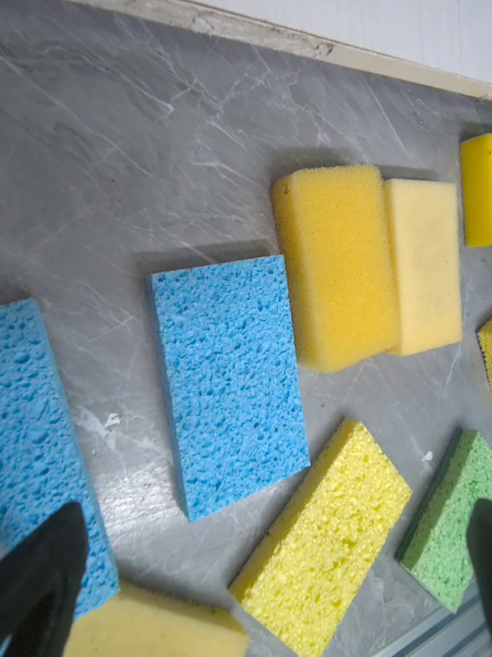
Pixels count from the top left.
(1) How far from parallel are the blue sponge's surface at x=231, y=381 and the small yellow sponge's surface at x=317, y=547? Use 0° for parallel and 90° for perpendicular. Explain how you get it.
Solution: Normal (right, down, forward): [0.45, 0.07, -0.89]
Other normal: [0.46, 0.06, -0.89]
Result: 1°.
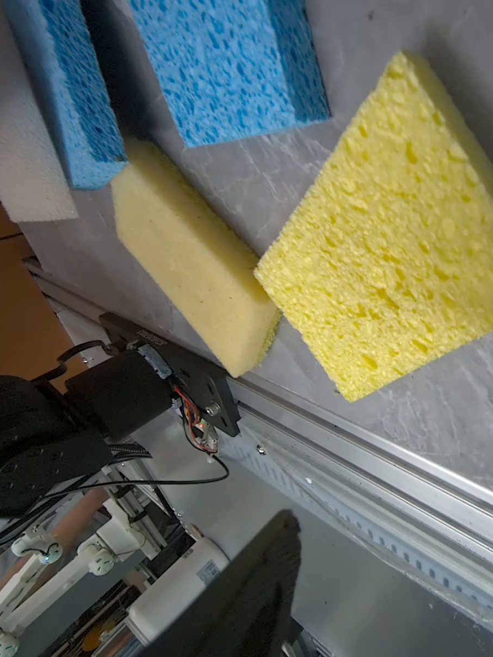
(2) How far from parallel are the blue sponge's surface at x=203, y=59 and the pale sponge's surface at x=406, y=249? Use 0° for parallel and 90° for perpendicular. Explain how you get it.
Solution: Normal (right, down, forward): [-0.78, 0.47, -0.41]
Other normal: [-0.78, 0.46, -0.42]
Result: 1°.
